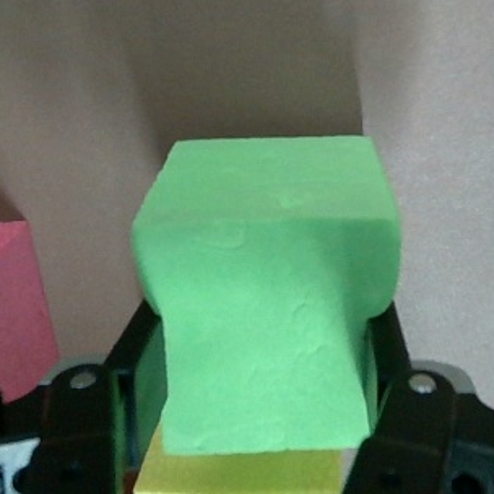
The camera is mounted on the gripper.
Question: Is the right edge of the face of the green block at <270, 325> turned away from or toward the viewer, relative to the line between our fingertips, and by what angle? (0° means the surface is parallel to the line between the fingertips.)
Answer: 2° away

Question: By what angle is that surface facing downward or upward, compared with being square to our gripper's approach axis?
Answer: 9° down

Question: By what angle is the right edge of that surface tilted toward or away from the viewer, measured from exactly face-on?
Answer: 1° toward

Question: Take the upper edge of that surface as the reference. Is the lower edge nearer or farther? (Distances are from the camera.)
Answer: Farther

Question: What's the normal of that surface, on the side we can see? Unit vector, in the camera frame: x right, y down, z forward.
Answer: x=-0.06, y=0.43, z=-0.90

